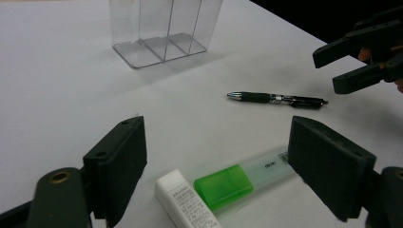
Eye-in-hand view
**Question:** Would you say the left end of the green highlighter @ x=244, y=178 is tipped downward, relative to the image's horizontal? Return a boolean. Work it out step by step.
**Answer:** Ends: left x=198, y=198; right x=291, y=157
Result: True

